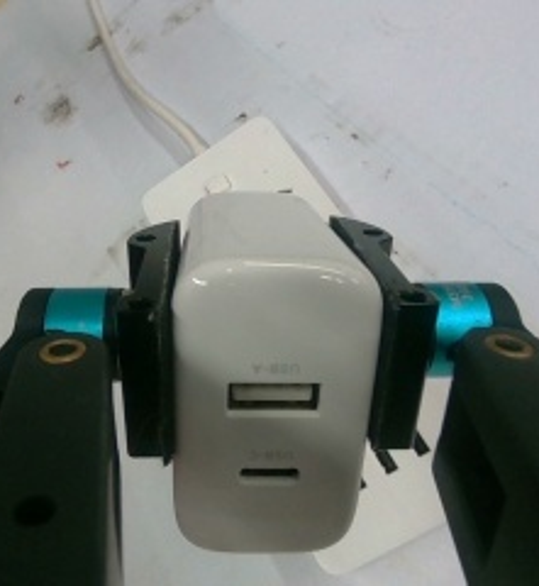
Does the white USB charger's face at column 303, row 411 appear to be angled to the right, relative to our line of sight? yes
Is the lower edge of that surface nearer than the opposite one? no
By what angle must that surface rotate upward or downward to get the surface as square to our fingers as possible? turn it upward by 2°
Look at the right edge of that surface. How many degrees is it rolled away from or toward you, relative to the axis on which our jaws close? toward me by 1°
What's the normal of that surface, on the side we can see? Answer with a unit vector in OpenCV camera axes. x=0.08, y=0.33, z=-0.94
